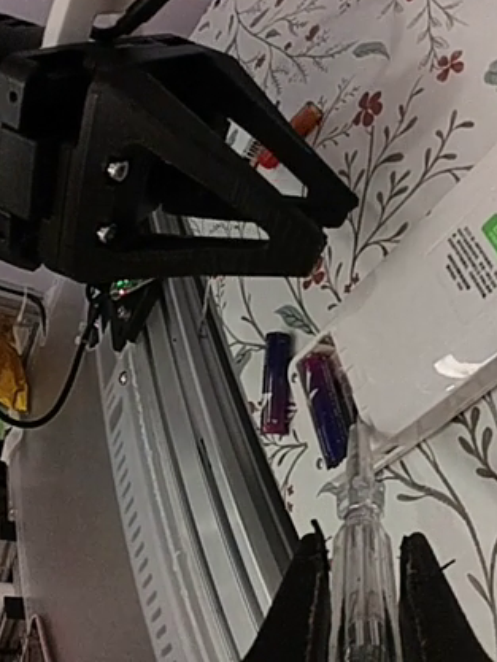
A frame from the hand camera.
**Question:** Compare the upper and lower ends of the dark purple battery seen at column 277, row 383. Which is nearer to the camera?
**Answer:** the lower end

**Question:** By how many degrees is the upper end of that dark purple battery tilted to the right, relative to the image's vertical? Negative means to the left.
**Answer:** 1

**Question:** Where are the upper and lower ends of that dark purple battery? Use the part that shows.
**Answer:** column 278, row 332 and column 276, row 434

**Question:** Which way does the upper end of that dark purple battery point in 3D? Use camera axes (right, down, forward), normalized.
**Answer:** (0.05, -0.97, 0.26)

